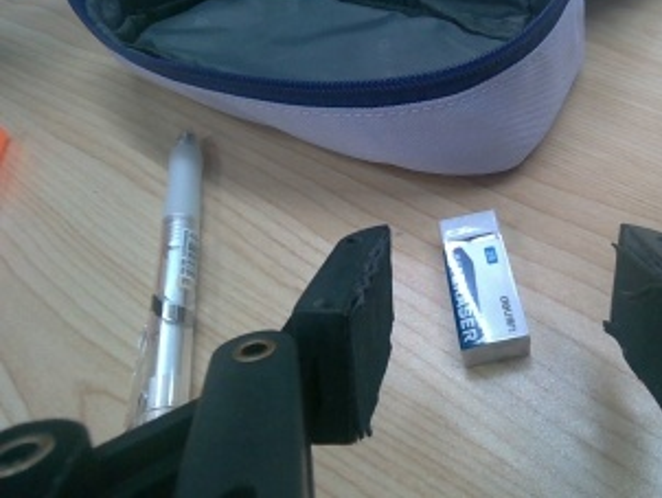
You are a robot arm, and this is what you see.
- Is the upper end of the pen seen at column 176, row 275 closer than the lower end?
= no
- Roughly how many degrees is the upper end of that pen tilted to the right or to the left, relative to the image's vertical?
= to the right by 6°
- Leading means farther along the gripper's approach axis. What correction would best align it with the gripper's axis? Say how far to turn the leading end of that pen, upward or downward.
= turn it downward by 33°
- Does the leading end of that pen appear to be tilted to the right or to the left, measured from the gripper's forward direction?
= to the left
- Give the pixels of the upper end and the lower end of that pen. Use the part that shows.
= column 190, row 134 and column 161, row 424
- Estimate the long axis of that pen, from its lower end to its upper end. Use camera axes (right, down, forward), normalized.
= [-0.11, -0.77, 0.63]
